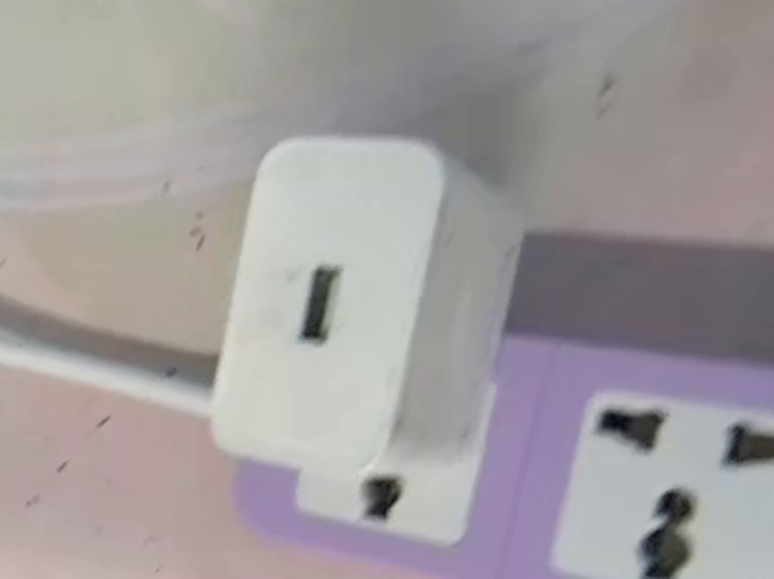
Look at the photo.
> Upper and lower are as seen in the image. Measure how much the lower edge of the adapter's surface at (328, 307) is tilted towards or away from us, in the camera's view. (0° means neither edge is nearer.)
towards by 5 degrees
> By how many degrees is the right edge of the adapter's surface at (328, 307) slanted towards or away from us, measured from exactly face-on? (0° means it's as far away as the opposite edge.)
towards by 19 degrees
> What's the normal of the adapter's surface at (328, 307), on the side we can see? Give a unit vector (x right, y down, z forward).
x=-0.29, y=-0.10, z=-0.95
